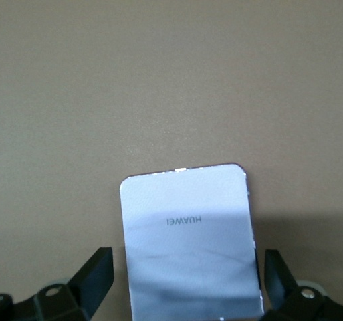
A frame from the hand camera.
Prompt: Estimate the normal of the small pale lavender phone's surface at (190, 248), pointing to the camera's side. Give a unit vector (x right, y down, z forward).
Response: x=-0.21, y=-0.09, z=-0.97

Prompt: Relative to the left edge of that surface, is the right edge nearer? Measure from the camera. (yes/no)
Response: Yes

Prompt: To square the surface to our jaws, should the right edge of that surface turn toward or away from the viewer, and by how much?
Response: Turn it away from the viewer by 5 deg

